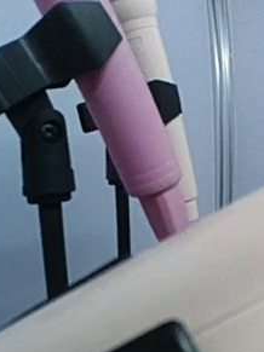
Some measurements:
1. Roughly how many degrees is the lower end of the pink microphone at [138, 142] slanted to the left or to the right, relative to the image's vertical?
23° right
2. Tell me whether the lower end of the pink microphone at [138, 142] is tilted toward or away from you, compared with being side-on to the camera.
Away
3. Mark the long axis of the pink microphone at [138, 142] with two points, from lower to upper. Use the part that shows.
[174, 235] and [97, 51]
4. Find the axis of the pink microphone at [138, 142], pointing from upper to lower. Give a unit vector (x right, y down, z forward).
(0.36, 0.90, 0.25)
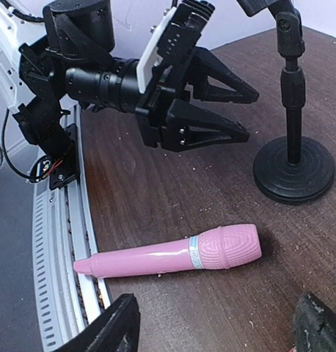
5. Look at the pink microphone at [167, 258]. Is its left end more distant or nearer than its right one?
More distant
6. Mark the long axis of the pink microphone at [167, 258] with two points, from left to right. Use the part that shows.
[73, 268] and [259, 240]
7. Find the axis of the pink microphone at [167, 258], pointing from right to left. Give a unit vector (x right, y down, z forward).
(-0.90, 0.25, 0.35)
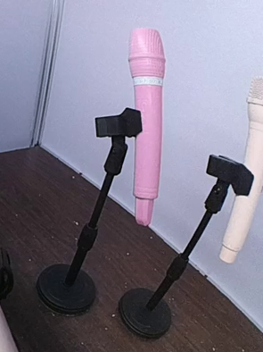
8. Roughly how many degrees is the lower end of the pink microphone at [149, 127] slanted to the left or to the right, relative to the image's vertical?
0°
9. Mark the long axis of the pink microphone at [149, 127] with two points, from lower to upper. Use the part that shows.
[143, 225] and [144, 28]
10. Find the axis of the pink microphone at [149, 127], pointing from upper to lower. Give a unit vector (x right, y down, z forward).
(-0.06, 0.99, 0.15)
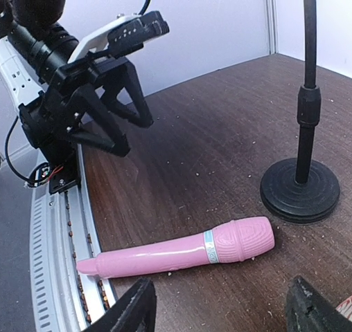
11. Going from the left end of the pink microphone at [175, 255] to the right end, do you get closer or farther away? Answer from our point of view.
Closer
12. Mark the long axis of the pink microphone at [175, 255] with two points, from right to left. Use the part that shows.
[272, 231] and [77, 269]
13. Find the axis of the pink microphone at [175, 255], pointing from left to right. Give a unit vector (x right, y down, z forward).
(0.94, -0.26, -0.20)
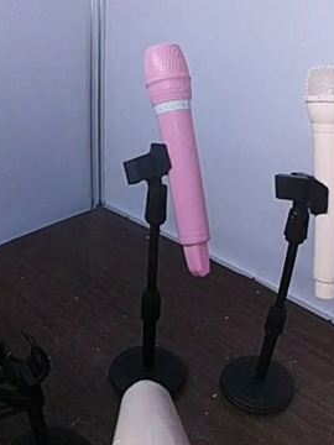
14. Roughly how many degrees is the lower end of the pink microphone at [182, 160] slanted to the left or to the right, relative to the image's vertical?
10° right
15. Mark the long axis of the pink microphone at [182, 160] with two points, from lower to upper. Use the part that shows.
[202, 276] and [160, 44]
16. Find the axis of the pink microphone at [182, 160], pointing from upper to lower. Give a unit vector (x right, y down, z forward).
(0.17, 0.98, 0.13)
